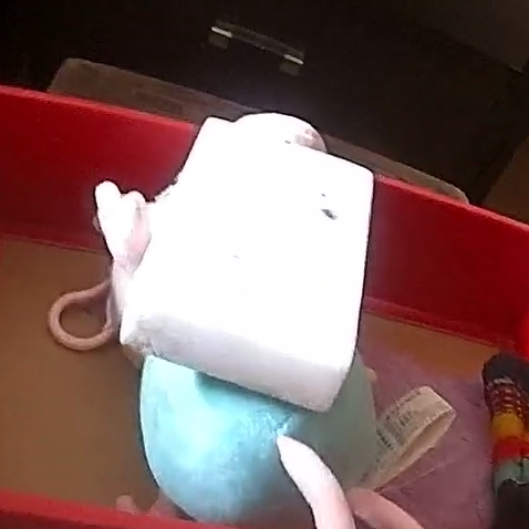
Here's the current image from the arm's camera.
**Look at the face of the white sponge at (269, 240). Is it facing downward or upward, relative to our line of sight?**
Up

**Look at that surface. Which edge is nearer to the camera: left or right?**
Left

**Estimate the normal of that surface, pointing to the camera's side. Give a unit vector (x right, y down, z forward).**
x=0.29, y=-0.72, z=-0.64

